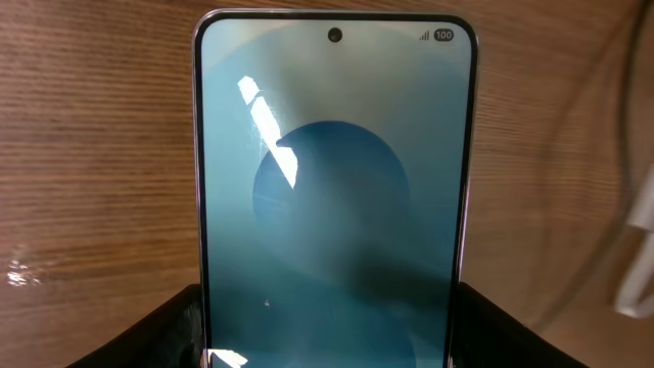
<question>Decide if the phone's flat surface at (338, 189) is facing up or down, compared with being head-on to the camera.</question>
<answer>Down</answer>
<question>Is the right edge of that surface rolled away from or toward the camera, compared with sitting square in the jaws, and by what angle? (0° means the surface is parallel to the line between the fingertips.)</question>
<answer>0°</answer>
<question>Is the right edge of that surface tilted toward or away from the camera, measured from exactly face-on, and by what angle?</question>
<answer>2° away</answer>
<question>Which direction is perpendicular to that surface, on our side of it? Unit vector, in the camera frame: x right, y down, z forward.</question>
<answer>[0.00, 0.13, -0.99]</answer>
